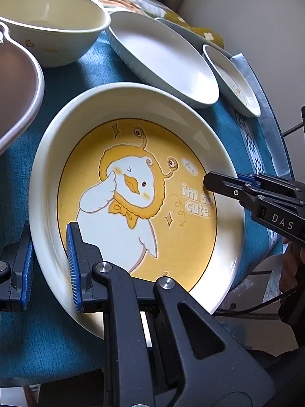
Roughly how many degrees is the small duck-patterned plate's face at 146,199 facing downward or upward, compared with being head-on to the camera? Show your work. Normal (right, down, forward): x=0.58, y=-0.21, z=-0.79
Result: 16° upward
